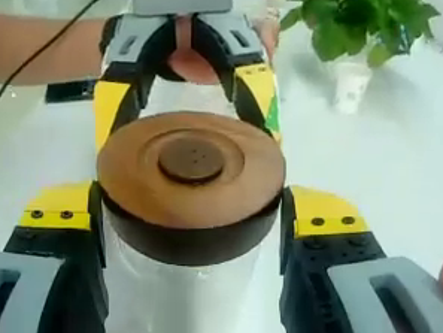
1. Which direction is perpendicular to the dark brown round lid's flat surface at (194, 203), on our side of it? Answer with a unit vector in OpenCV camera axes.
(0.06, -0.70, -0.72)
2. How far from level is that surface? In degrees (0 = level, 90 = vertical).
6 degrees
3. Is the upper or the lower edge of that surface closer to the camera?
Lower
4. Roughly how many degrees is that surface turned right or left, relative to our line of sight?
1 degree right
